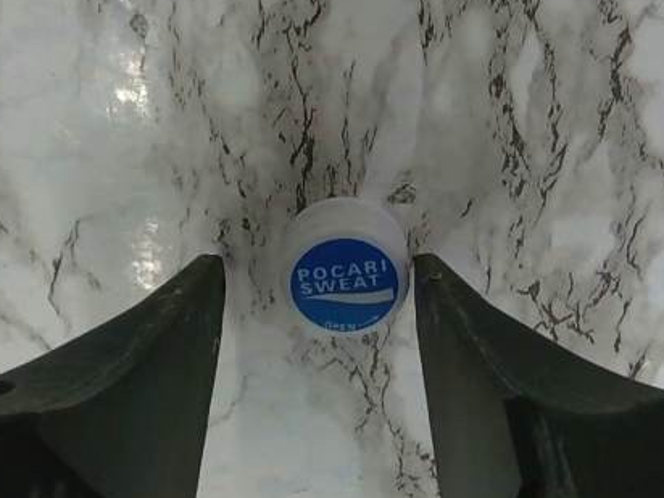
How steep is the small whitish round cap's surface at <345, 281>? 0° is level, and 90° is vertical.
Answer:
2 deg
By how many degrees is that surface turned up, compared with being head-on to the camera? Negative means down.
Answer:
-30
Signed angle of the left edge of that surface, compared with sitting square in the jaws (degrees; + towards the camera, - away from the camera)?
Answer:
-1
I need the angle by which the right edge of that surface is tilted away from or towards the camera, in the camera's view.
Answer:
0 deg
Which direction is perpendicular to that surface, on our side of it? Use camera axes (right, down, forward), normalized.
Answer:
x=-0.02, y=0.45, z=-0.89
